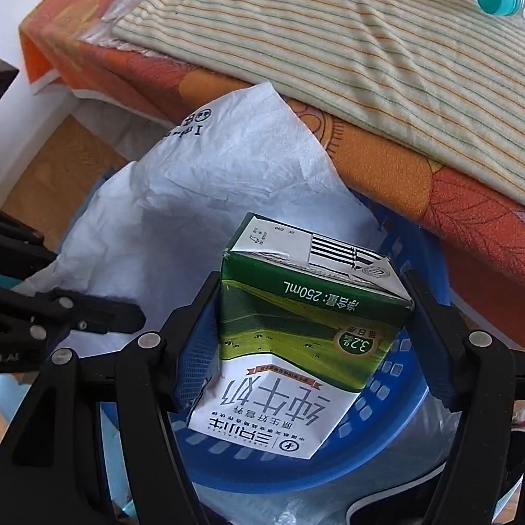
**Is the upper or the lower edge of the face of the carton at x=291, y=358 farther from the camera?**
Lower

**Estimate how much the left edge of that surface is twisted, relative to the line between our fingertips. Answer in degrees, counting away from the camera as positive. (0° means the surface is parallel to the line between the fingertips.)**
0

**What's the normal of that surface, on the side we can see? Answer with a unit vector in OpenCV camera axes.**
(-0.16, 0.35, -0.92)

